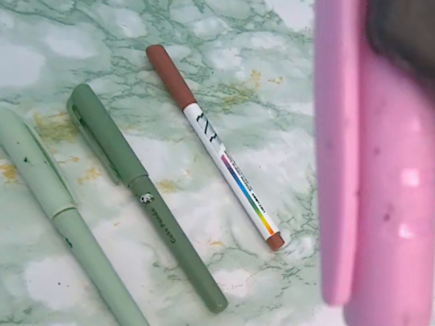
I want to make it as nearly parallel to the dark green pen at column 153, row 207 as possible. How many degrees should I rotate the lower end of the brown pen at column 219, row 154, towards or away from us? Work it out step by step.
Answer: Ends: lower column 279, row 248; upper column 151, row 45
Axis, upper to lower (right, down, forward): (0.51, 0.79, -0.33)
Other ends: lower column 224, row 309; upper column 71, row 88
Other axis, upper to lower: (0.55, 0.78, -0.30)
Result: Turn it away from us by 2°.
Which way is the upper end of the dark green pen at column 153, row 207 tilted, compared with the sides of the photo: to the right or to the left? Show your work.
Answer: Ends: upper column 71, row 88; lower column 224, row 309
Result: To the left.
